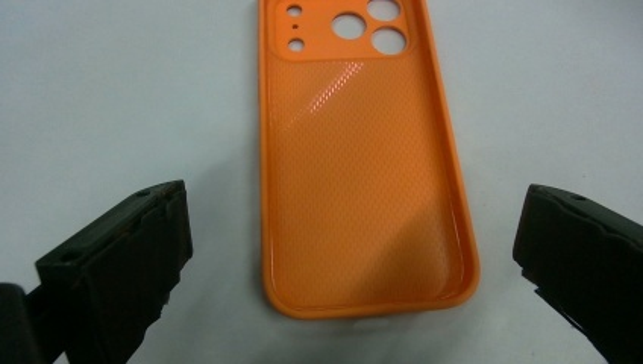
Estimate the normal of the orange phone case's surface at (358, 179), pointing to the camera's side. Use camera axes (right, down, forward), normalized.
(0.02, -0.31, -0.95)
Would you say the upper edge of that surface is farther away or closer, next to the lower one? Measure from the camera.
Farther away.
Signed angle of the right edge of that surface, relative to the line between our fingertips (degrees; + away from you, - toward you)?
1
